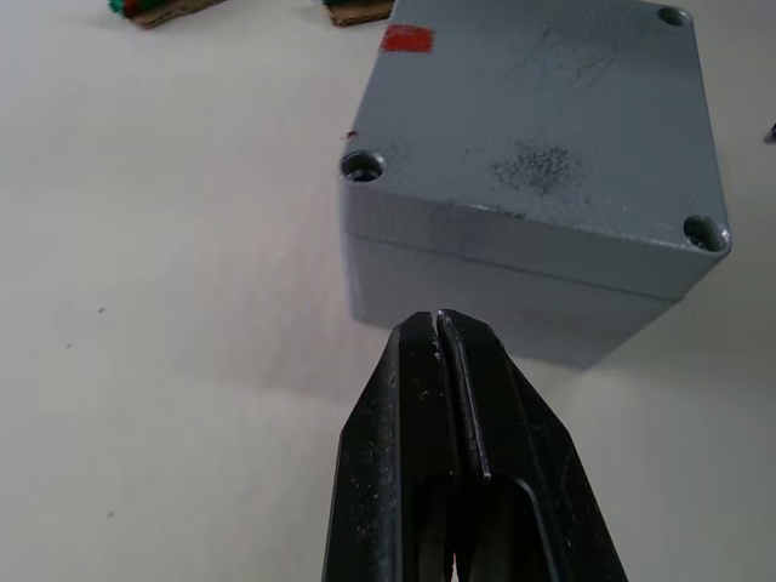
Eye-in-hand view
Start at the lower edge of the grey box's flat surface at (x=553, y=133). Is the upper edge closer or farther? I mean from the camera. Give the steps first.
Normal (right, down, forward): x=0.05, y=-0.50, z=-0.87
Result: Farther.
